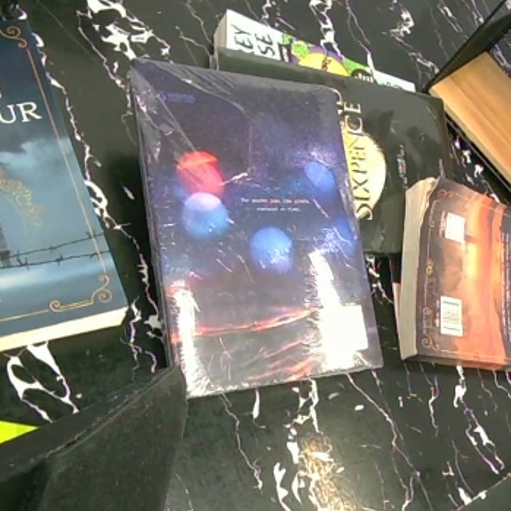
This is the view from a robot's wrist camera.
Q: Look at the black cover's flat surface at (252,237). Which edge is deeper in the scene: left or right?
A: Right
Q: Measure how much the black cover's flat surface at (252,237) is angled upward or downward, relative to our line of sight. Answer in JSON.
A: {"direction": "up", "degrees": 19}
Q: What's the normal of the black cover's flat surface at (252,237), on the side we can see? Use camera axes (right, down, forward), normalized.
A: (0.38, -0.28, -0.88)
